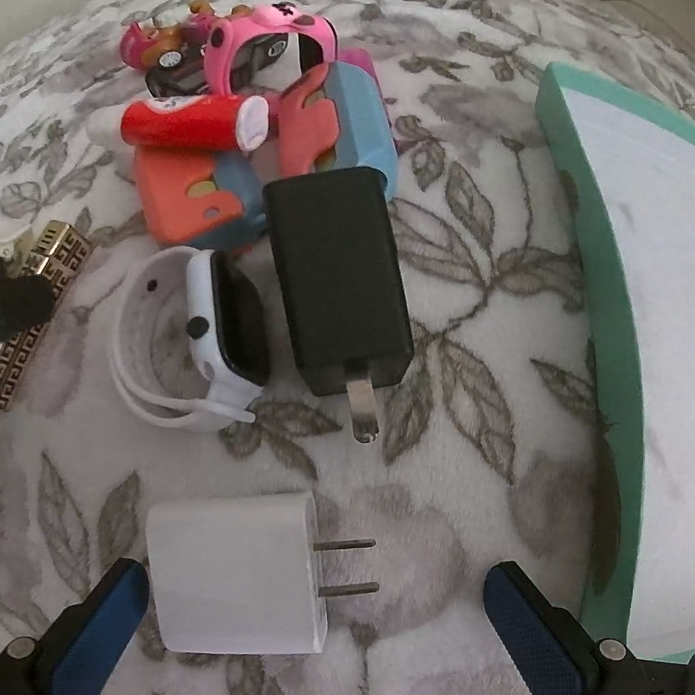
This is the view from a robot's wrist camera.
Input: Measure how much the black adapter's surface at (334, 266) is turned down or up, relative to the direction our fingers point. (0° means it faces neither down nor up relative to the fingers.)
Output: 15° up.
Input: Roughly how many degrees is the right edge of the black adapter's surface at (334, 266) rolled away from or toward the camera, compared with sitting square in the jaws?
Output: 4° toward.
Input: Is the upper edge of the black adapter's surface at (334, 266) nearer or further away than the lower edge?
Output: Further away.
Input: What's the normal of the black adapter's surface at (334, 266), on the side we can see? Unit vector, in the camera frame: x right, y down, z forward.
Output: x=0.01, y=-0.24, z=-0.97
